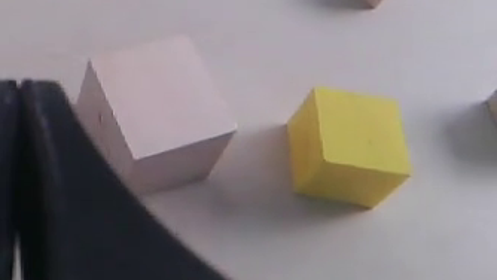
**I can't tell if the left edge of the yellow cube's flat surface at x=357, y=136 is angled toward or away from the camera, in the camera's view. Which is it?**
toward

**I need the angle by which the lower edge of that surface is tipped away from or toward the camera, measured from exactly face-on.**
31° toward

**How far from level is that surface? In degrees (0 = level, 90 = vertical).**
0°

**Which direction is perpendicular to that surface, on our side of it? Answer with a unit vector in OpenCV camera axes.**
x=0.31, y=-0.45, z=-0.84

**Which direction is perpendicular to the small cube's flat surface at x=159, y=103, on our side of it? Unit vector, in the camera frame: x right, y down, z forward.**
x=0.31, y=-0.45, z=-0.84

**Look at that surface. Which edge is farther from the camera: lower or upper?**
upper

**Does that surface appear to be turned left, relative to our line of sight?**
no

